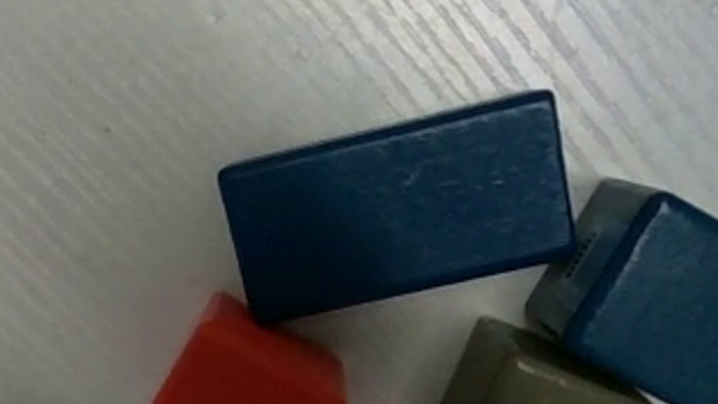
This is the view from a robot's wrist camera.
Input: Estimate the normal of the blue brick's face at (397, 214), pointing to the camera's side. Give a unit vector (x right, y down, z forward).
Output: (0.03, 0.10, -0.99)
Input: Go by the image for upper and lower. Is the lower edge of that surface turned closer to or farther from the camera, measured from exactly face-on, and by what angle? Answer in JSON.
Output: {"direction": "farther", "degrees": 6}
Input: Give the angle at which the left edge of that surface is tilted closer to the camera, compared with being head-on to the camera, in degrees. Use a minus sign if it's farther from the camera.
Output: 4
